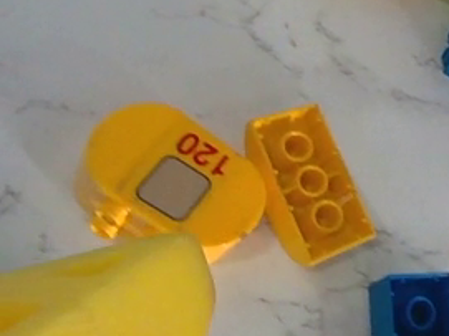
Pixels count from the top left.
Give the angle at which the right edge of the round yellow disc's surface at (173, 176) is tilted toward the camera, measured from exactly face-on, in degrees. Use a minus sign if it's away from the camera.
-11

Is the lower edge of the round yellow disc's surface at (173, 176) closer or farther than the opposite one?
Closer.

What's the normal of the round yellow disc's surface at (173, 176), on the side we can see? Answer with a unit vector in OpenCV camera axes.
(0.24, -0.33, -0.91)

